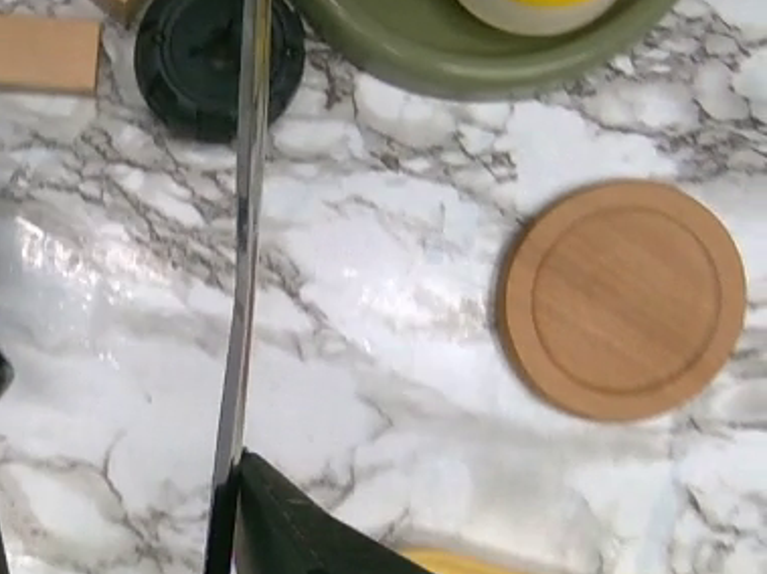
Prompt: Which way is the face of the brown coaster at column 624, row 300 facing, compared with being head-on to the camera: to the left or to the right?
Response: To the right

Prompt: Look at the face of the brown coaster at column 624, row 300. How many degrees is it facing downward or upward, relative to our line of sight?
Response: 1° upward

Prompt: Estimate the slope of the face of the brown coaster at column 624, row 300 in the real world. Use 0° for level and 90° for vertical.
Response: 0°

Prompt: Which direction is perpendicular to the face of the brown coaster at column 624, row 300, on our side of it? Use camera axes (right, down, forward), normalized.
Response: (0.29, -0.04, -0.96)

